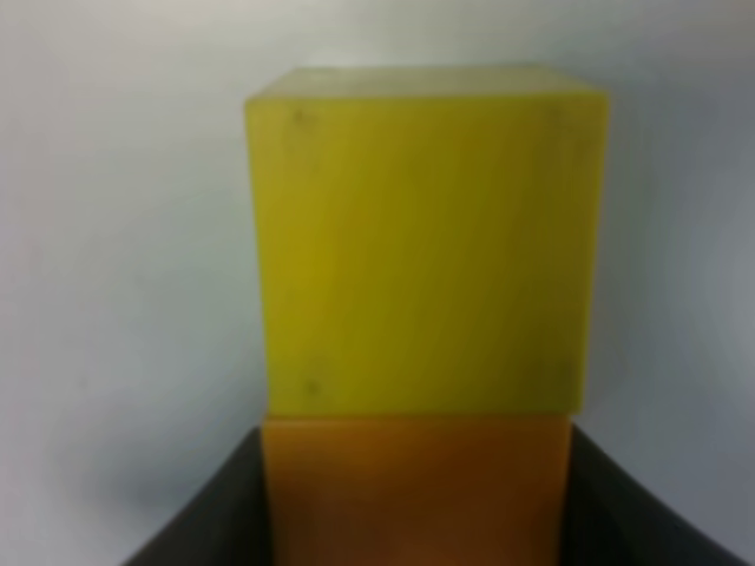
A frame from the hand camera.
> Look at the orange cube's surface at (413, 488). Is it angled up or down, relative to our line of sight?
Down.
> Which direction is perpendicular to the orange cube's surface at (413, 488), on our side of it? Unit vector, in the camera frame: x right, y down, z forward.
x=-0.02, y=0.36, z=-0.93
